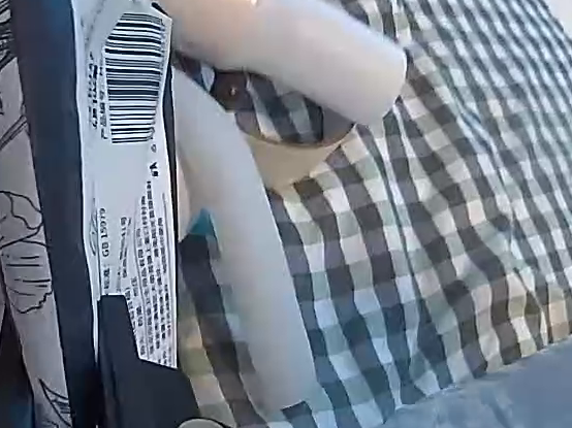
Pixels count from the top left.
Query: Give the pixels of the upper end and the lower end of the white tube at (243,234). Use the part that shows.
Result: (184,65) and (295,405)
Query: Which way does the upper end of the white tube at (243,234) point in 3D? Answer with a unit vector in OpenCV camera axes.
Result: (-0.33, -0.94, -0.03)
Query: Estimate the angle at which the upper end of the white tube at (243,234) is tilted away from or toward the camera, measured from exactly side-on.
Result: Toward the camera by 2 degrees
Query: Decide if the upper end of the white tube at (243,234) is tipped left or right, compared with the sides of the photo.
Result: Left
